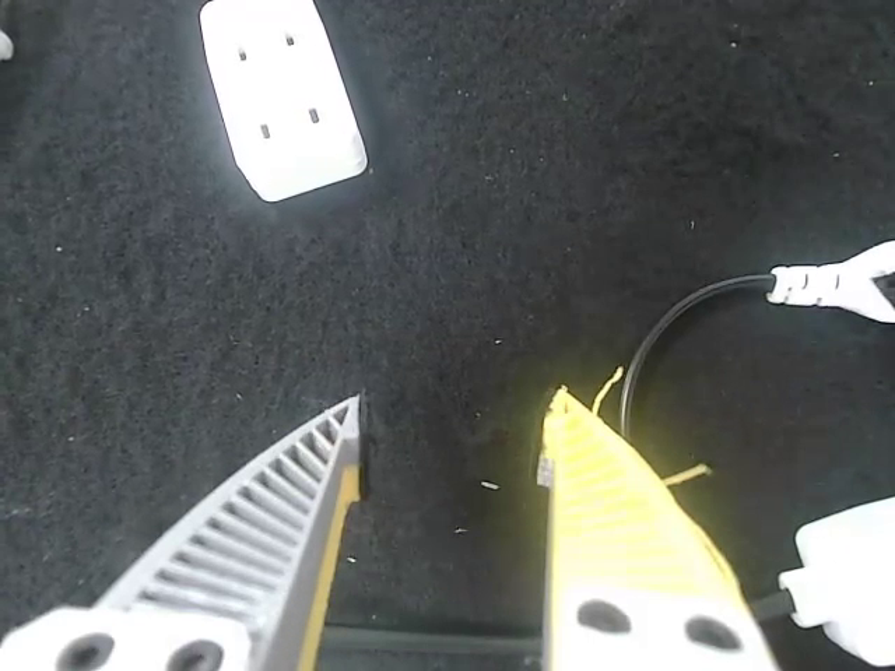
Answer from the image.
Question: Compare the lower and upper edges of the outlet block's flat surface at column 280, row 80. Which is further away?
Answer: the upper edge

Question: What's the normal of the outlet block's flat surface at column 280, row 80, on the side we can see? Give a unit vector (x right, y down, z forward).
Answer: (0.06, -0.27, -0.96)

